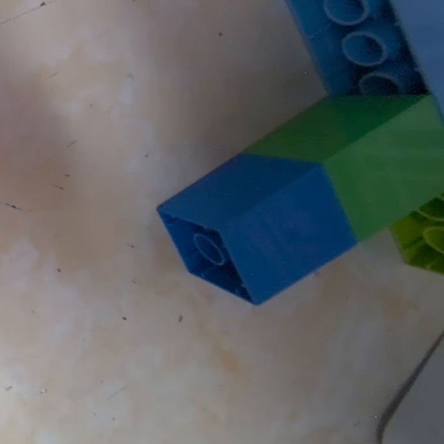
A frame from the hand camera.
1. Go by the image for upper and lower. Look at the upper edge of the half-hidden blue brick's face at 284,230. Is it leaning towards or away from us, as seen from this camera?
Towards
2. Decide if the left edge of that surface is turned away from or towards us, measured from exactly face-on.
Towards
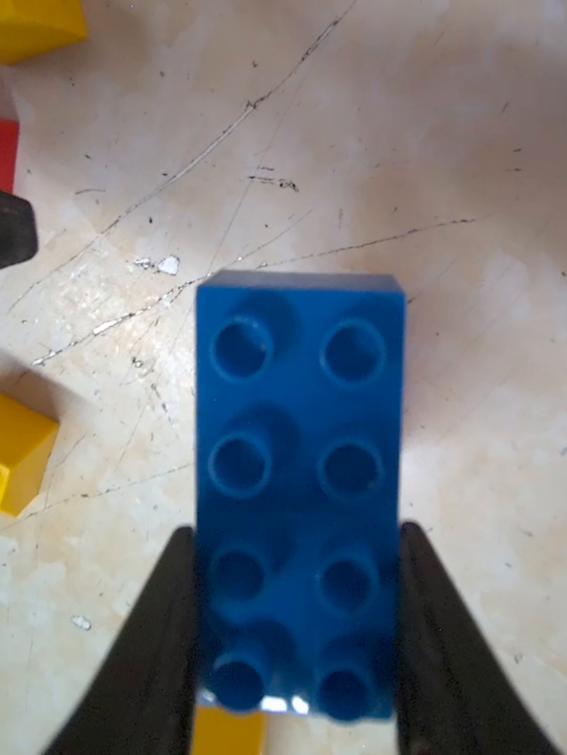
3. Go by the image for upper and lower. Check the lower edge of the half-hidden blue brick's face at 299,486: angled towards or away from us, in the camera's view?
Away
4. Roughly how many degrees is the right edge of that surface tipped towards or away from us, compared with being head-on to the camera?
3 degrees towards
